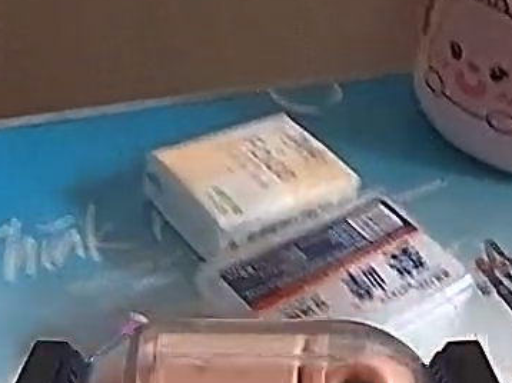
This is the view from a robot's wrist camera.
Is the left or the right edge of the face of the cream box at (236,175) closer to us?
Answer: The left edge
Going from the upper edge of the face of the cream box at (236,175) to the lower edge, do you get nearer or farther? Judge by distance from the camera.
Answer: Nearer
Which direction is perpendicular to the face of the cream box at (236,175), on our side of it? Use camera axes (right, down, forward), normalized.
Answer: x=0.14, y=-0.78, z=-0.61
